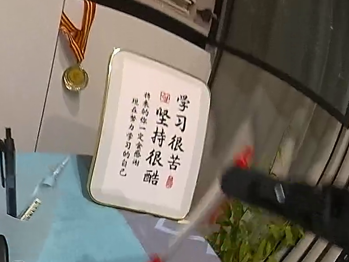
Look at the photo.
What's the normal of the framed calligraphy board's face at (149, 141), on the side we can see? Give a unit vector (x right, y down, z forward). x=0.53, y=-0.02, z=-0.85
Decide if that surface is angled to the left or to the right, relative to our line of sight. to the right
